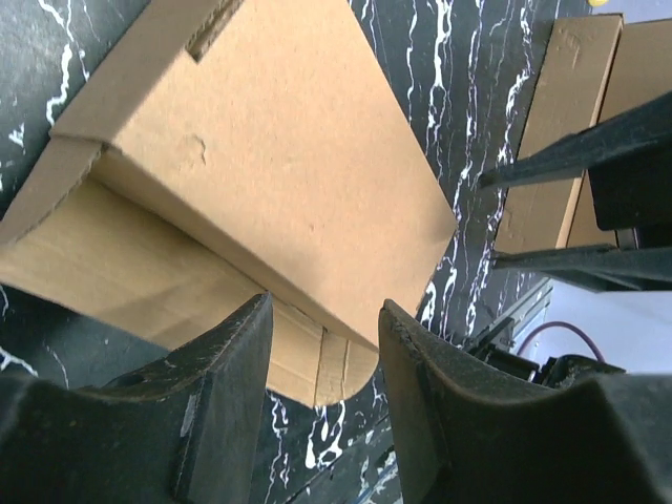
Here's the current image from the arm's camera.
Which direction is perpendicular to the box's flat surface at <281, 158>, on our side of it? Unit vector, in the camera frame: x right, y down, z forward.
(0.75, 0.22, -0.62)

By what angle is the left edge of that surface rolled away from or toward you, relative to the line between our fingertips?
Toward me by 48°

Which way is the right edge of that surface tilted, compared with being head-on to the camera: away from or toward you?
Away from me

